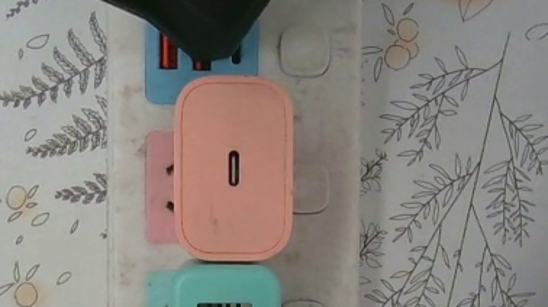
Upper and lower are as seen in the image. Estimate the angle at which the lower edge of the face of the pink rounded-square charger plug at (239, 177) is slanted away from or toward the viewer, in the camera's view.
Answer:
Toward by 8 degrees.
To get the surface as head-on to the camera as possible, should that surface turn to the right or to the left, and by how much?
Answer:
Turn it left by 4 degrees.
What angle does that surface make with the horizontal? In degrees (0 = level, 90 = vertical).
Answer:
1 degree.
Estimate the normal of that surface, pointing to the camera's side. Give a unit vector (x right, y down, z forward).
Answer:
x=0.13, y=-0.17, z=-0.98
